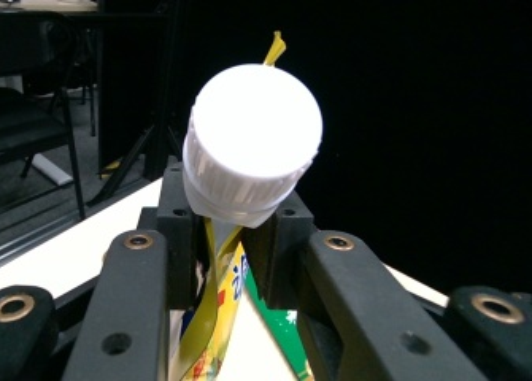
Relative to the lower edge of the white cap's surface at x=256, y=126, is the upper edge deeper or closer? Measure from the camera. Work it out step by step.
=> Normal (right, down, forward): [0.18, -0.23, -0.96]
Result: deeper
